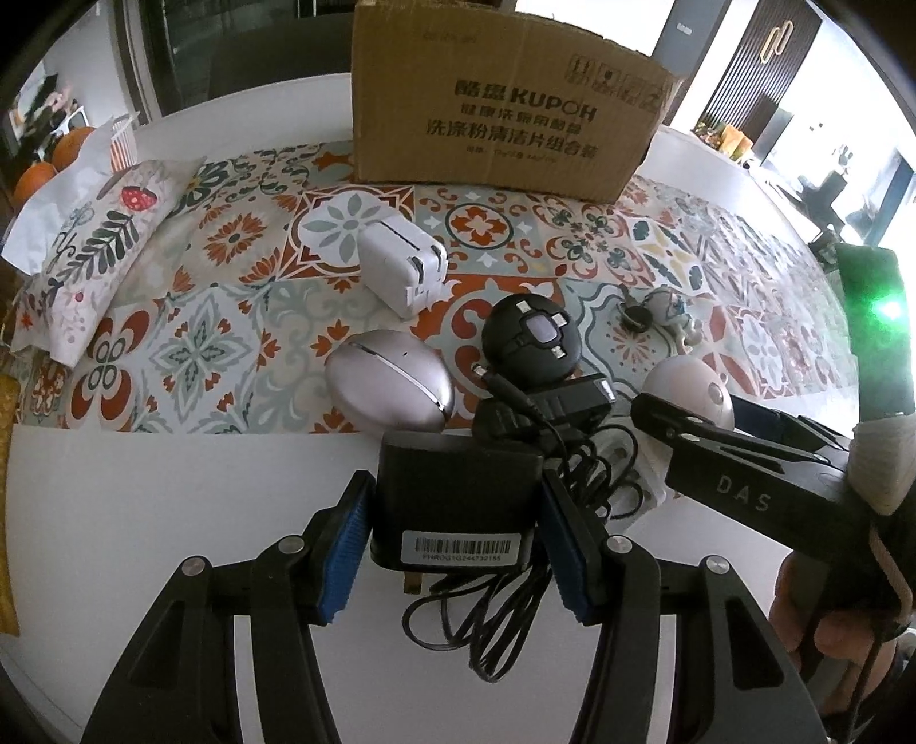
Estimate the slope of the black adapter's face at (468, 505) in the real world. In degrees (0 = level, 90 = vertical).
10°
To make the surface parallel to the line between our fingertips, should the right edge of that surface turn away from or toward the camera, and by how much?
turn it 5° toward the camera
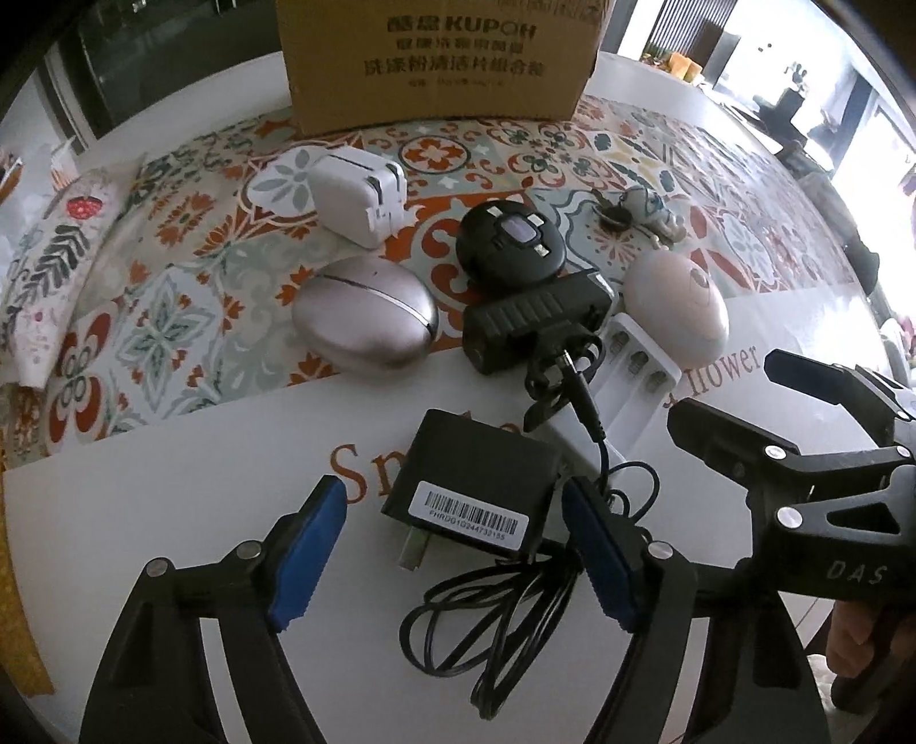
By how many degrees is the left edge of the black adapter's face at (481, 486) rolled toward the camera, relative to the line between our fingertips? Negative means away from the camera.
0
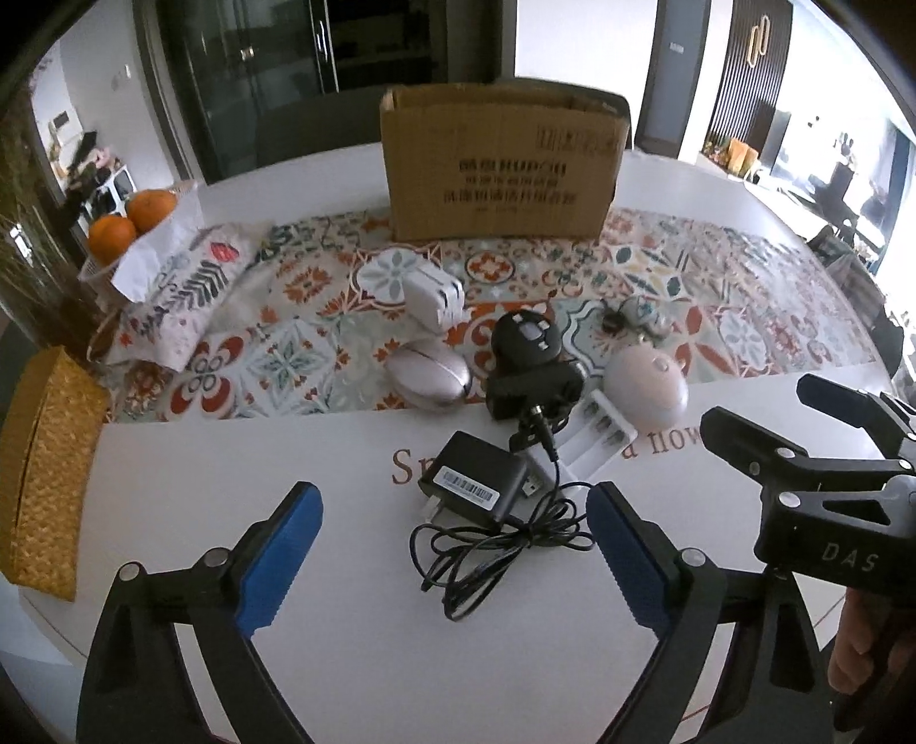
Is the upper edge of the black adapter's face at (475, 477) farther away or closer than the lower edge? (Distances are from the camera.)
farther away
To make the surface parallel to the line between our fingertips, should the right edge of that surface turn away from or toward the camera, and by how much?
turn it 4° away from the camera
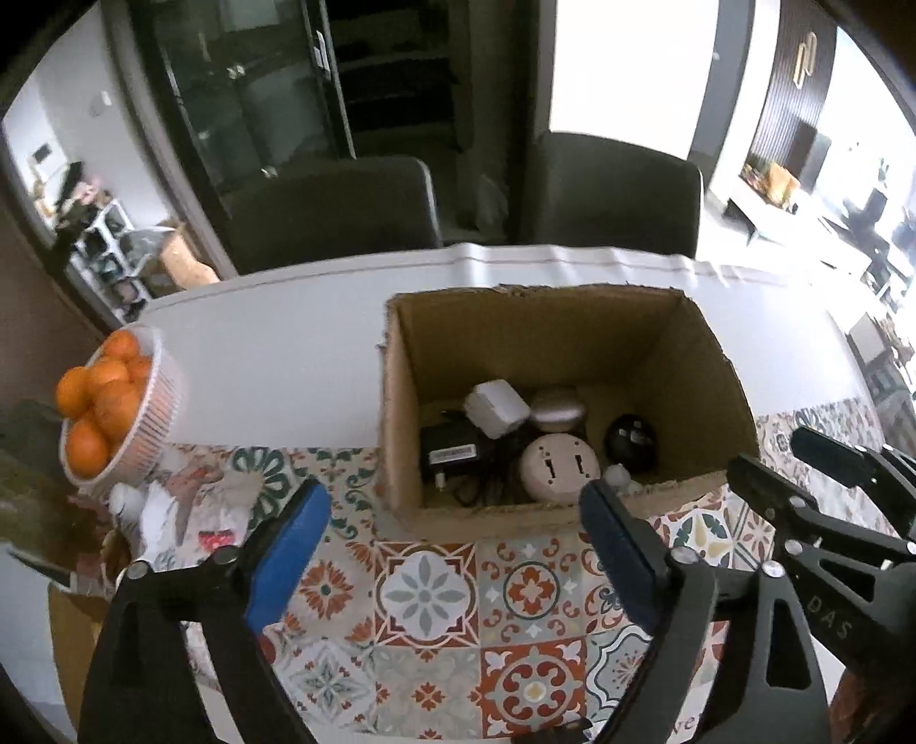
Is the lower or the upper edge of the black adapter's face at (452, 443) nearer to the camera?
lower
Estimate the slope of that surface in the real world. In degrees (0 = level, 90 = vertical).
10°
